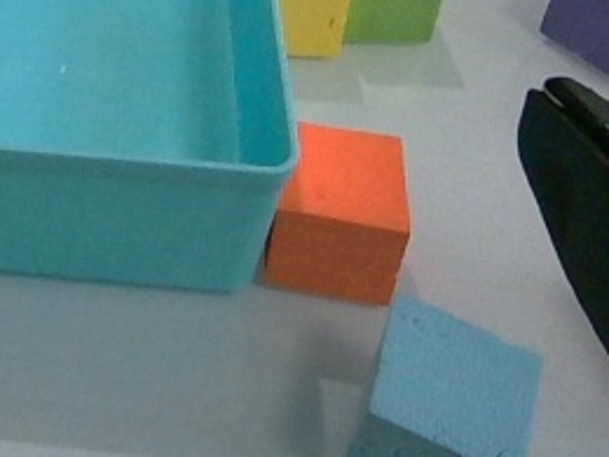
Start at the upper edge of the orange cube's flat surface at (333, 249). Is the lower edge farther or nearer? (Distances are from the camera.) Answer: Farther
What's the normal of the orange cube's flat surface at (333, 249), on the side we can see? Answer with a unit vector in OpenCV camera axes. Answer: x=-0.04, y=0.79, z=-0.61
